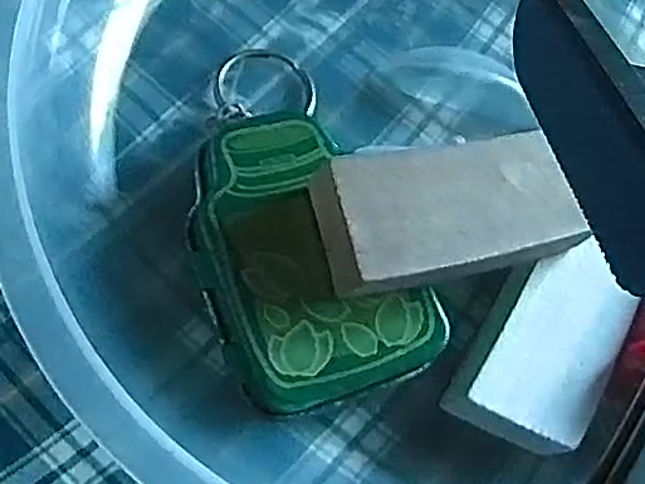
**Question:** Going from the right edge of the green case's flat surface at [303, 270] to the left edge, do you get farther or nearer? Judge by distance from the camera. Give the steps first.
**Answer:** Normal (right, down, forward): x=0.25, y=-0.31, z=-0.92
Result: Nearer

